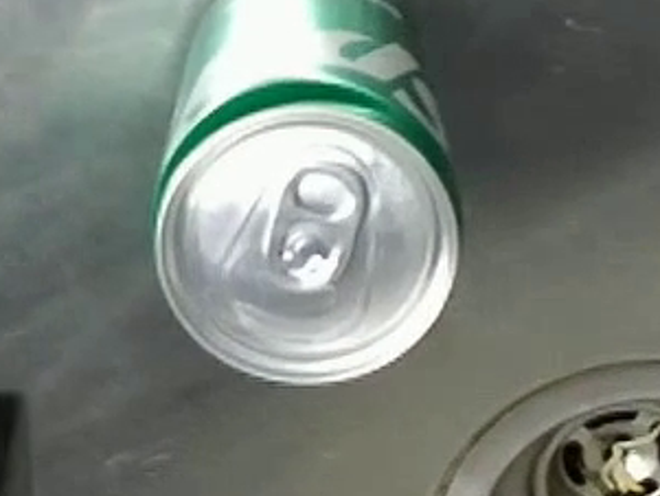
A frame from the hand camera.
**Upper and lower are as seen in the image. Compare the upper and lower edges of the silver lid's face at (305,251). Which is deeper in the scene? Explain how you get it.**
Normal (right, down, forward): [-0.02, 0.34, -0.94]
Result: Lower.

